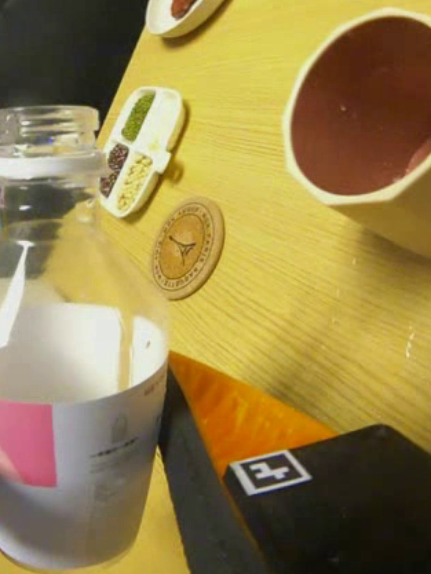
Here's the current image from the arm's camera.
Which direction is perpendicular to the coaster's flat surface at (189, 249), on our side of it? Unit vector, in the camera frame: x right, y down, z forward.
x=-0.72, y=-0.24, z=-0.66

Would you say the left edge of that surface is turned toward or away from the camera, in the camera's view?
Away from the camera.

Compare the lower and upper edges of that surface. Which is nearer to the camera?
The lower edge.

